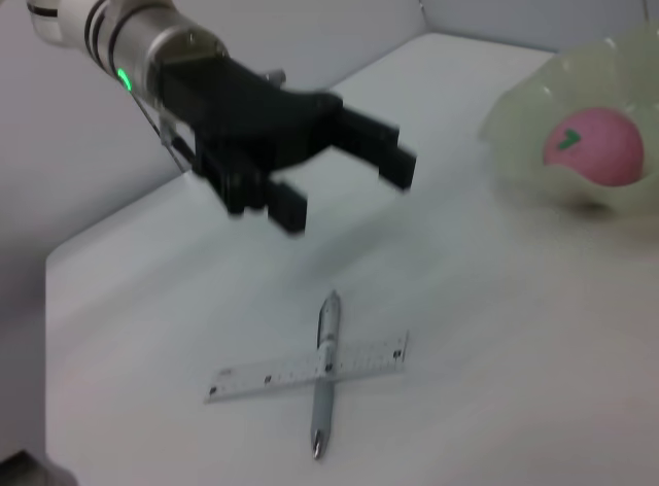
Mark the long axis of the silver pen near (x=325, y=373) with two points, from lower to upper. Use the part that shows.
(x=319, y=460) and (x=332, y=291)

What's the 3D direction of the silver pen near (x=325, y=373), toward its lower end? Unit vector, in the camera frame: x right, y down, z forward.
x=-0.06, y=0.63, z=-0.78

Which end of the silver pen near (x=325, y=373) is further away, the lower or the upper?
Upper

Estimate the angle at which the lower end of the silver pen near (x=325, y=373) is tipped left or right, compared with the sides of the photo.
4 deg left

